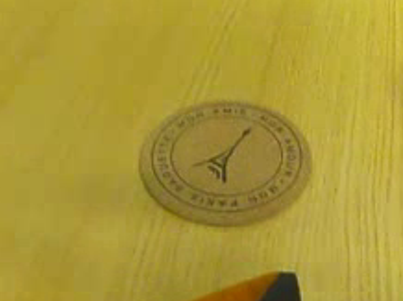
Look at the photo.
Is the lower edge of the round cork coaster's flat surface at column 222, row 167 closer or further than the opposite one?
closer
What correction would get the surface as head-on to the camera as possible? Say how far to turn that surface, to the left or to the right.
turn it to the right by 4 degrees
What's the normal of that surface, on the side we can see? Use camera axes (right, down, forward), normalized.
[-0.08, -0.62, -0.78]
